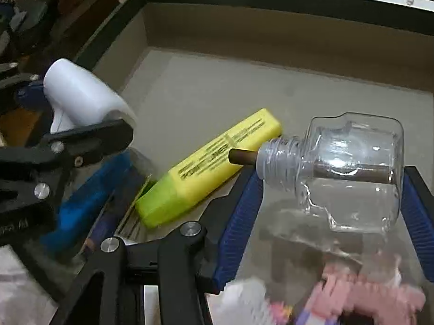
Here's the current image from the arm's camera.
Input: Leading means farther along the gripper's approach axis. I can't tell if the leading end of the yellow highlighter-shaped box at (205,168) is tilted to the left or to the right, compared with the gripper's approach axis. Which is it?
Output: right
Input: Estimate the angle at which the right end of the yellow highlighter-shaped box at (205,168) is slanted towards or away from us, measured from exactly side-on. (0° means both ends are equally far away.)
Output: 0 degrees
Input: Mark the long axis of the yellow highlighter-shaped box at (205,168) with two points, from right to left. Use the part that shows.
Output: (271,111) and (142,226)
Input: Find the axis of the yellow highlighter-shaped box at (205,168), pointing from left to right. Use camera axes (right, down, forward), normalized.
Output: (0.75, -0.66, 0.04)
